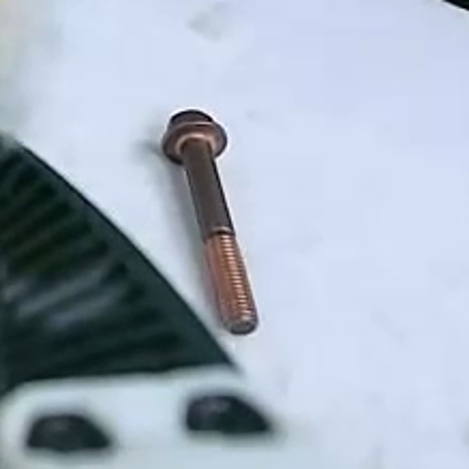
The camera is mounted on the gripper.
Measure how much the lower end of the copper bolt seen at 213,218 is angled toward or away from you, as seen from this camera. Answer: 39° toward me
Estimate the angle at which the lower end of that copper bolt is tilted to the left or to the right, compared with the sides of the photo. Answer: 14° to the right
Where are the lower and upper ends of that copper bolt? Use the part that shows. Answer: 242,333 and 187,111
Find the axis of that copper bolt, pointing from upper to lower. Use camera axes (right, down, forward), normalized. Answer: [0.17, 0.77, -0.61]
